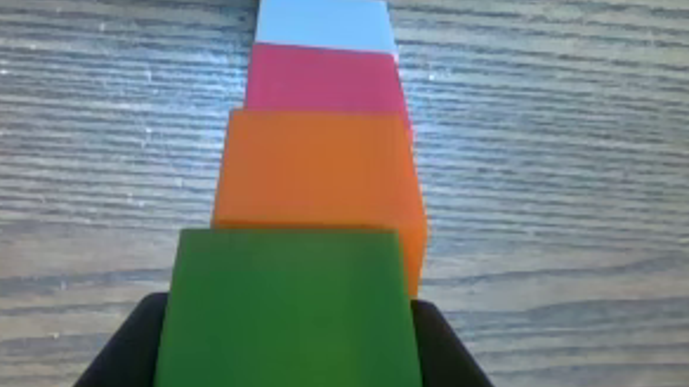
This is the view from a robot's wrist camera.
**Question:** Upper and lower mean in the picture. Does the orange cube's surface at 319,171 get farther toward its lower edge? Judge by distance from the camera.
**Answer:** no

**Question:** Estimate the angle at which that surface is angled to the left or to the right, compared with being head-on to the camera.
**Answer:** right by 4 degrees

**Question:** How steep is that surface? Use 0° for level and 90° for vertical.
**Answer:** 86 degrees

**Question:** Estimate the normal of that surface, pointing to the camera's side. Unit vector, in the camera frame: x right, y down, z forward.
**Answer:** (0.06, -0.77, -0.63)

